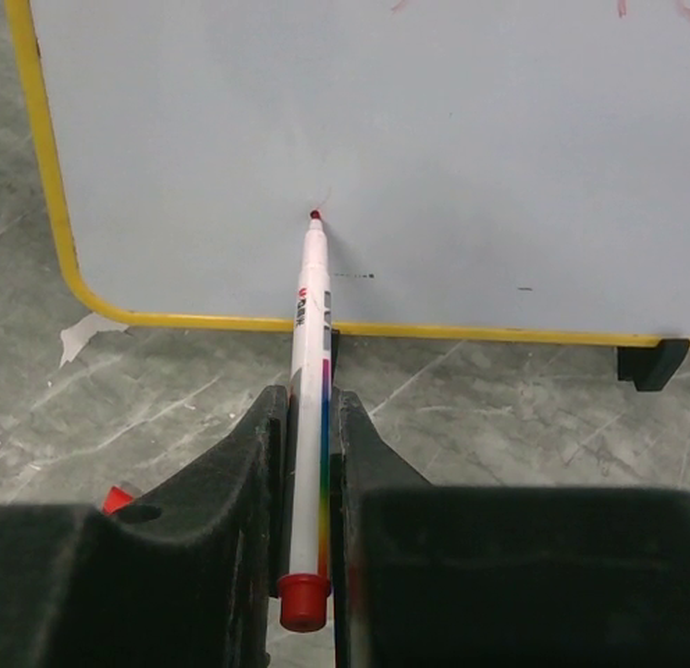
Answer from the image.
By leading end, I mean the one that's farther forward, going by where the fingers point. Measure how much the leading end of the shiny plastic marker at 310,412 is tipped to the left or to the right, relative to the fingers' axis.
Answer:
To the left by 1 degree.
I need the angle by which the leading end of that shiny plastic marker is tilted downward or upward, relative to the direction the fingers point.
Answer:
Downward by 9 degrees.
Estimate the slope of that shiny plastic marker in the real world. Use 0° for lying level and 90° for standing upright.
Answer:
40 degrees.
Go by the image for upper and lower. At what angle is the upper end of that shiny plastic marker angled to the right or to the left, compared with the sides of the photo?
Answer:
To the right by 2 degrees.
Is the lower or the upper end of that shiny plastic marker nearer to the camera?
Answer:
The lower end.
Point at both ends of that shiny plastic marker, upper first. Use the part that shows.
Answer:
317,210 and 304,631
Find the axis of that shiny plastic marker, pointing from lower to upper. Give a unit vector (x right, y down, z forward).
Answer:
x=-0.02, y=-0.65, z=0.76
